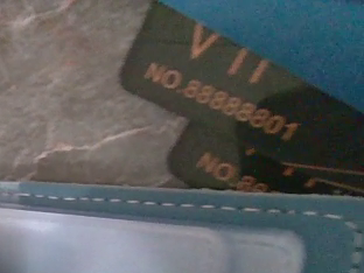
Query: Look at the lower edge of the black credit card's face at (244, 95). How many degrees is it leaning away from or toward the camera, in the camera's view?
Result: 4° toward
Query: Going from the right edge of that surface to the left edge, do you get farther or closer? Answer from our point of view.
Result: Farther
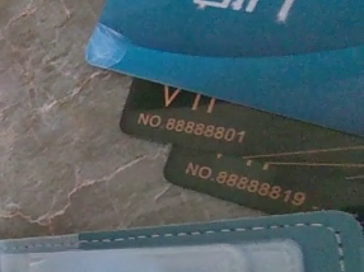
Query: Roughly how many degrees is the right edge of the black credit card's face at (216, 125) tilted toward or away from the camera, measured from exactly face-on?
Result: 13° toward
